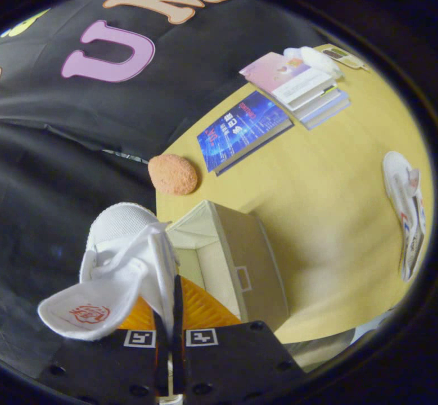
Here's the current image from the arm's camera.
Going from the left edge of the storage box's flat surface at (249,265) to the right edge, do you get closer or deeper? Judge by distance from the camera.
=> Deeper
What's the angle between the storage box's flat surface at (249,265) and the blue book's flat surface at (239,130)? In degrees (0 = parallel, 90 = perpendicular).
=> 90 deg
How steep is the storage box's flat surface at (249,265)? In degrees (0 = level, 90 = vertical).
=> 89 deg
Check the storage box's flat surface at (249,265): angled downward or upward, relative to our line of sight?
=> Up
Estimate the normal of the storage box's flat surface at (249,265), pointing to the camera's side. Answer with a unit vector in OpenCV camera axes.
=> x=0.73, y=-0.52, z=-0.44
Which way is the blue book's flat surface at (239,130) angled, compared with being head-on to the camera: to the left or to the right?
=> Left
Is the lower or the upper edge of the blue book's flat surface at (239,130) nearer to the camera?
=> Lower
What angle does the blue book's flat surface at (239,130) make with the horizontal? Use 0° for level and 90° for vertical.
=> 0 deg
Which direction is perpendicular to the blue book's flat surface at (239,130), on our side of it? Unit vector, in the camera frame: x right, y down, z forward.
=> x=-0.61, y=-0.23, z=-0.76
